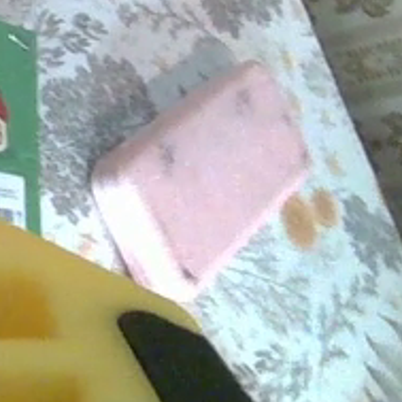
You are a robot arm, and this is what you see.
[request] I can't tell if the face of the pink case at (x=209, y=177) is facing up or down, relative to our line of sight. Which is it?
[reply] up
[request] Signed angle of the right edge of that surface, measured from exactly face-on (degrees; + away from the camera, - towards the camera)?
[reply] 55
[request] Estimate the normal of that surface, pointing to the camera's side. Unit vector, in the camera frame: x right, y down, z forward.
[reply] [0.80, -0.17, -0.58]
